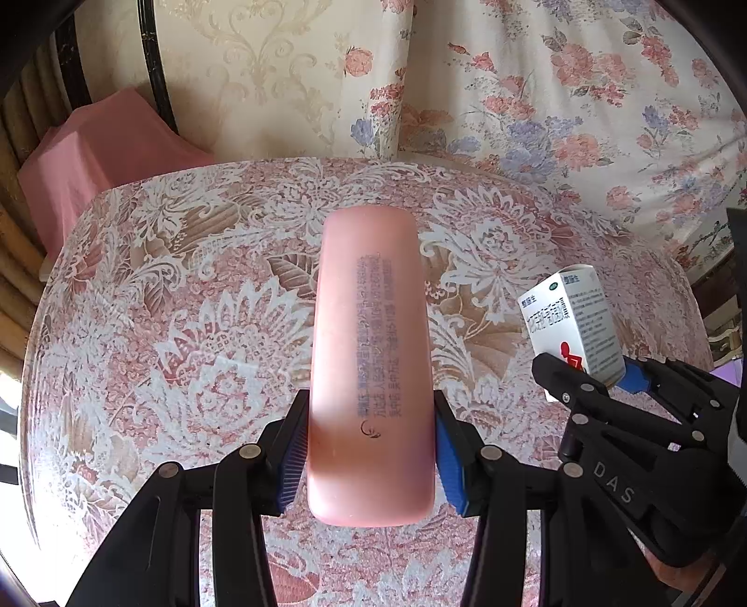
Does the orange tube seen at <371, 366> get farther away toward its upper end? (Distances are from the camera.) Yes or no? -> Yes.
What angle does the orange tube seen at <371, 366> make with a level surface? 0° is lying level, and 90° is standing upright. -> 3 deg.
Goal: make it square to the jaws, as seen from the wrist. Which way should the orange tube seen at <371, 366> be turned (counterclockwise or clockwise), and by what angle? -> 0 deg.
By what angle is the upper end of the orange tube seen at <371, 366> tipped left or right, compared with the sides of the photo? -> 0 deg.
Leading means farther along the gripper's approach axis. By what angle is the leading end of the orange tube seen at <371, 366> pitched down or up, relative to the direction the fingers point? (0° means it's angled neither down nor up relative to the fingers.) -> Up by 54 deg.
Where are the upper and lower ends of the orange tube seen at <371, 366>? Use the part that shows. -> <370, 206> and <371, 526>
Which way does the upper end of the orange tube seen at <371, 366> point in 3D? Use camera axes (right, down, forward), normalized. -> x=-0.01, y=-0.91, z=0.41
